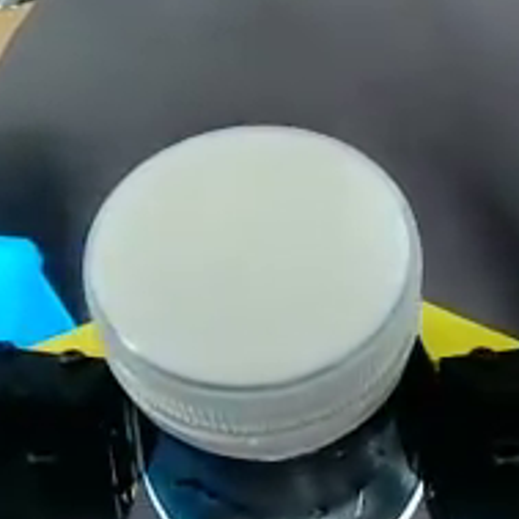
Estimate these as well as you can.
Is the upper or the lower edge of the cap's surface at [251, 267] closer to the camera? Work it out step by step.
Normal (right, down, forward): x=-0.07, y=-0.44, z=-0.90
Result: Lower.

